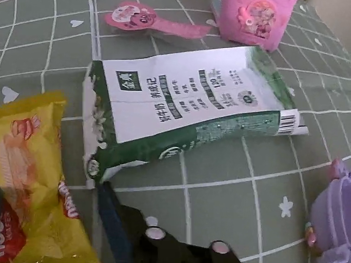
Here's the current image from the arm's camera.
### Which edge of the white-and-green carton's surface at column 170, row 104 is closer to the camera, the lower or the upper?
The lower edge.

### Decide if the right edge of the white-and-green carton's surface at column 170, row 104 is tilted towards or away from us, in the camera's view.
Away from us.

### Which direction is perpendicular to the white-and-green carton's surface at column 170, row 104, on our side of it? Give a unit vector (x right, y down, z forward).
[0.25, -0.41, -0.88]

